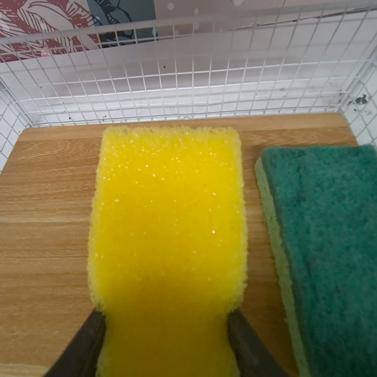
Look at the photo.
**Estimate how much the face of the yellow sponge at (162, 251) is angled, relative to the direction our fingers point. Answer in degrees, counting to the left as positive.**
6

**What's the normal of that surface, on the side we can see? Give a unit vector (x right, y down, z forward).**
x=0.04, y=-0.29, z=-0.96

